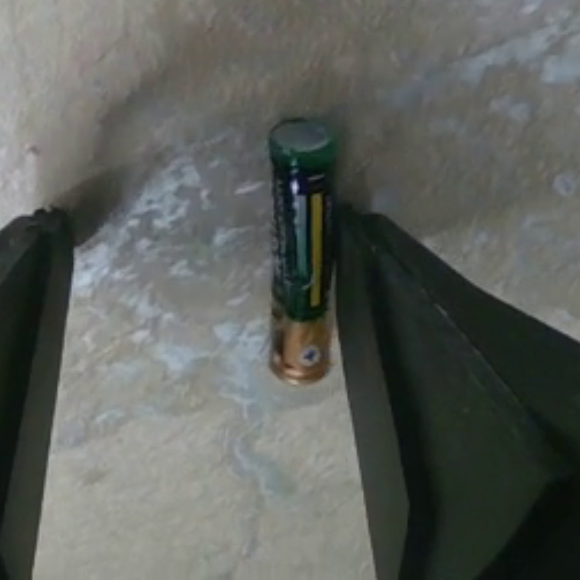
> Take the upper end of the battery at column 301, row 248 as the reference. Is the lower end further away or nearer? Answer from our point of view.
Further away.
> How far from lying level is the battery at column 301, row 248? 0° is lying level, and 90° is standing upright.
1°.
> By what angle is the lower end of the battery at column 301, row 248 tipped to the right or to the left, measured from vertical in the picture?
Left by 1°.
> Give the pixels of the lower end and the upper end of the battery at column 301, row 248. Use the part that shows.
column 299, row 383 and column 303, row 118
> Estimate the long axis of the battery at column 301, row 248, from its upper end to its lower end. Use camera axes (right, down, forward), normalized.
x=-0.01, y=0.76, z=0.65
